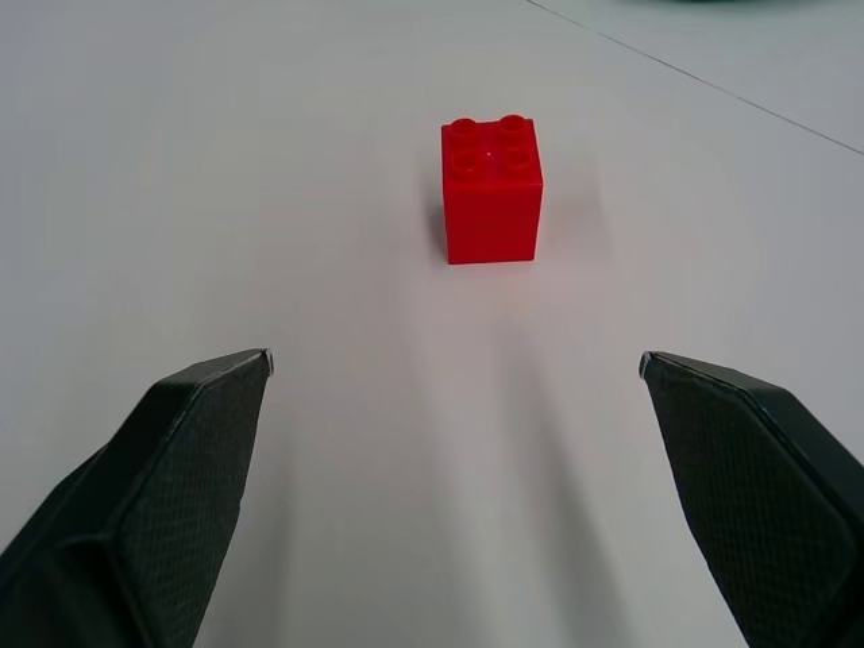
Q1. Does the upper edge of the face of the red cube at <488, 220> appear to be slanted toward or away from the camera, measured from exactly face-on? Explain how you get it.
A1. Normal (right, down, forward): [0.00, 0.84, -0.55]
Result: Toward

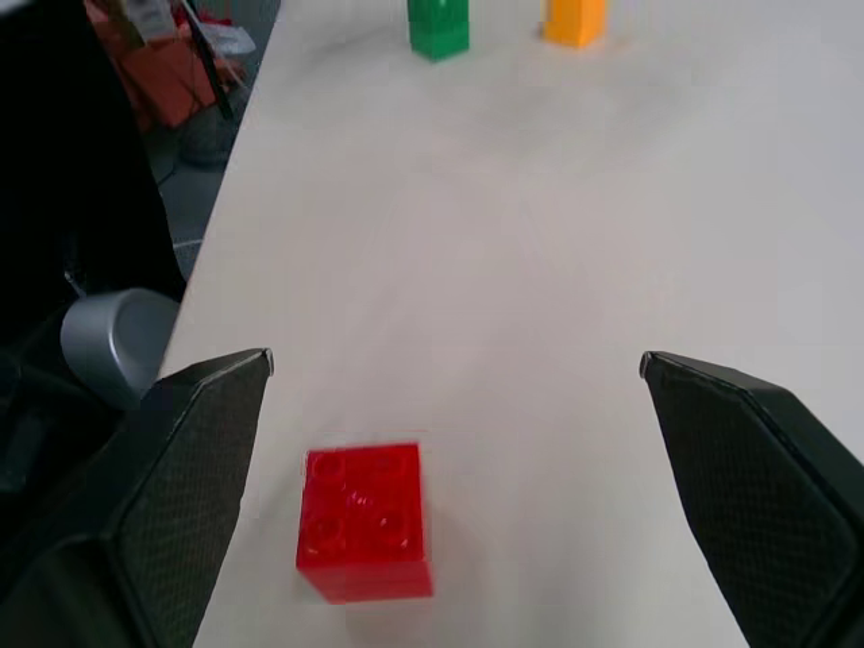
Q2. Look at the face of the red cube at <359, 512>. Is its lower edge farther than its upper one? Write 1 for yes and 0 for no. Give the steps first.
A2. Normal (right, down, forward): [-0.10, -0.65, -0.75]
Result: 0

